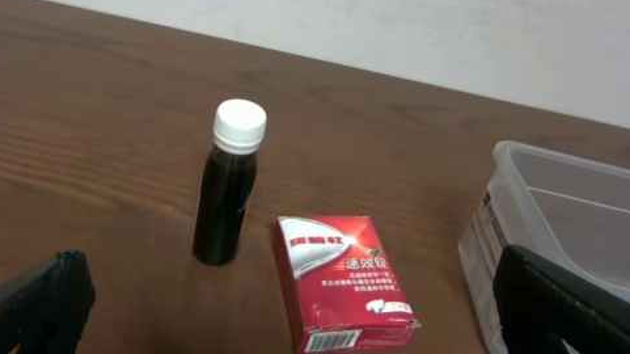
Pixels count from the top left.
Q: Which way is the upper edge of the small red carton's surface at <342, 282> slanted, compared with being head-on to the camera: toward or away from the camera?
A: away from the camera
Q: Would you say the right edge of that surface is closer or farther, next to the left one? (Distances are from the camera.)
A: farther
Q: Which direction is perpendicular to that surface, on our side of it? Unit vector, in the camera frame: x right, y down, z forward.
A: [0.20, -0.72, -0.66]
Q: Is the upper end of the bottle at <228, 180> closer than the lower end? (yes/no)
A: yes
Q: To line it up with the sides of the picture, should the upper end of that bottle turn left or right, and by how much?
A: turn it 11° left
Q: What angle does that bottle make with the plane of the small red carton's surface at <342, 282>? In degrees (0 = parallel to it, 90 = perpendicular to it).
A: 85°
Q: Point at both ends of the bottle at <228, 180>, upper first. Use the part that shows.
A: <244, 99> and <211, 265>
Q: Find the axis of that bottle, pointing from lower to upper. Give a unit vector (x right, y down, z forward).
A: [0.26, -0.76, -0.60]
